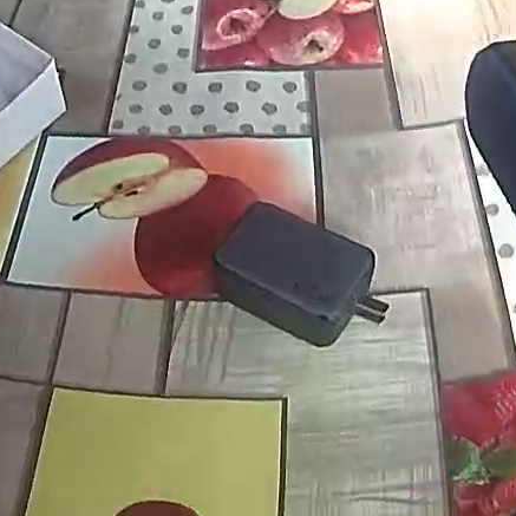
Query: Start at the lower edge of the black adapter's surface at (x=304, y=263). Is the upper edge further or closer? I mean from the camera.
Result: further
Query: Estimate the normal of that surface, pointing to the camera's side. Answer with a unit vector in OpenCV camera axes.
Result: (-0.01, -0.47, -0.88)
